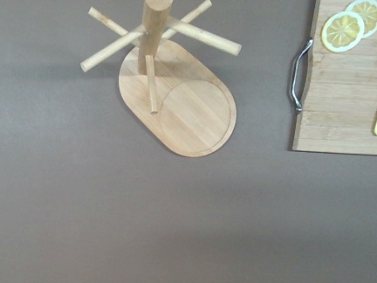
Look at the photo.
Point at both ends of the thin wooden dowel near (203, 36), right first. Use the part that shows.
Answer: (239, 51) and (166, 21)
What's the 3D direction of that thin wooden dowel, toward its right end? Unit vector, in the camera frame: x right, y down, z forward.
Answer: x=0.86, y=0.47, z=-0.23
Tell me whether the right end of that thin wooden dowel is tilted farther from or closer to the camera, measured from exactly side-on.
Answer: Closer
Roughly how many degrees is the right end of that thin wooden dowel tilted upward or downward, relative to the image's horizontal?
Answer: 22° down
